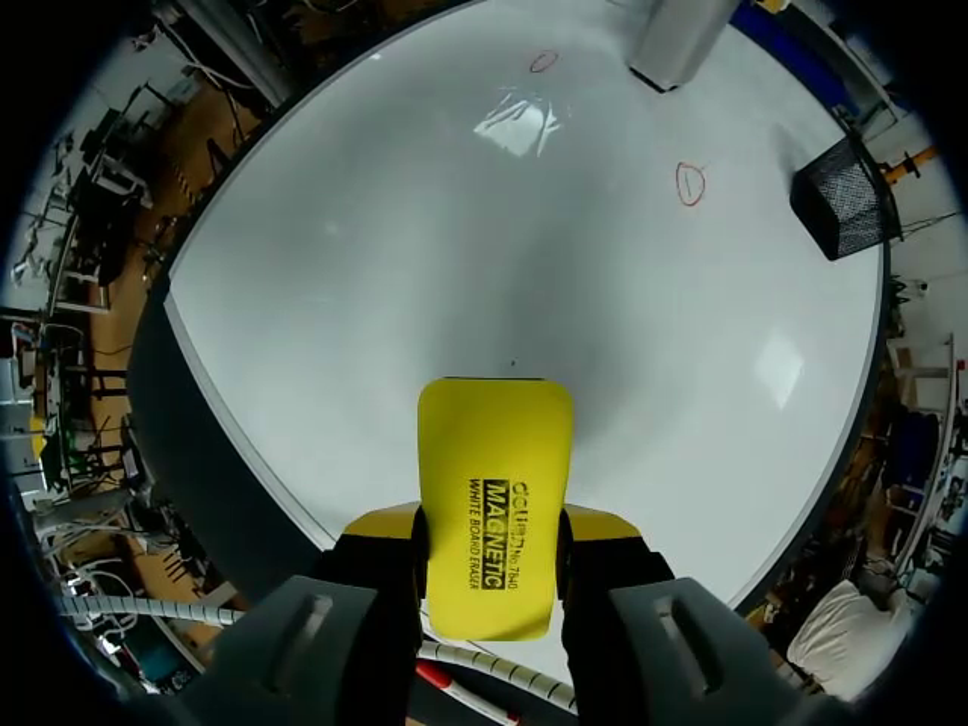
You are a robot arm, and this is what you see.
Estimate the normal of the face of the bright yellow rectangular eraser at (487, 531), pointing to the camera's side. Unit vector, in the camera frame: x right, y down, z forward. (-0.02, -0.04, -1.00)
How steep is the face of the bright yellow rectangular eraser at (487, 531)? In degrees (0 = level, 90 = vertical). 3 degrees
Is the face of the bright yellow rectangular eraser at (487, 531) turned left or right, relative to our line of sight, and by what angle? 1 degree left
